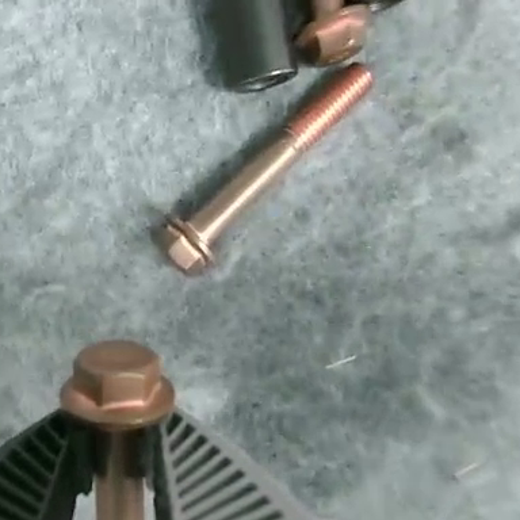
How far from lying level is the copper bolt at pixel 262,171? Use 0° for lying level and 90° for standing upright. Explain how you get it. Ends: right 368,69; left 171,260
Axis, left to right (right, down, forward): x=0.70, y=-0.69, z=0.20
Up: x=0.16, y=0.04, z=-0.99
Result: 6°.
